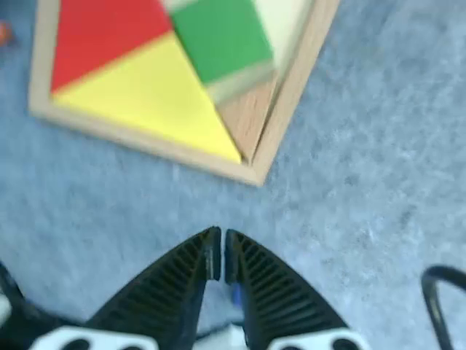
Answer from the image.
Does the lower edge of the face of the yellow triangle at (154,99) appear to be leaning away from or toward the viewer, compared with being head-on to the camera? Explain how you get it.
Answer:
Normal (right, down, forward): [-0.05, 0.42, -0.91]
Result: away
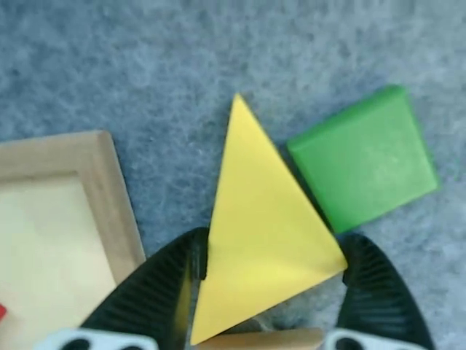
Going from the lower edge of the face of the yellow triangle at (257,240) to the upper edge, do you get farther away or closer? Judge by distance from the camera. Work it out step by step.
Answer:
Normal (right, down, forward): [-0.14, 0.31, -0.94]
Result: closer
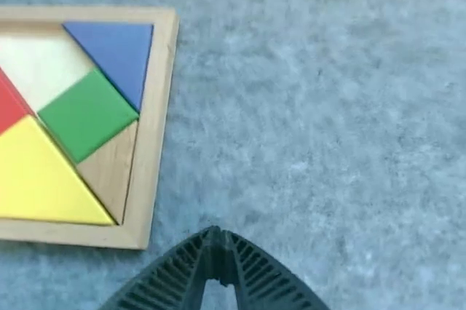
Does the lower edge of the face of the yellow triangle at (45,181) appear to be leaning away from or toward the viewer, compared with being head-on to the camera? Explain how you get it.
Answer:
Normal (right, down, forward): [-0.07, -0.28, -0.96]
Result: toward
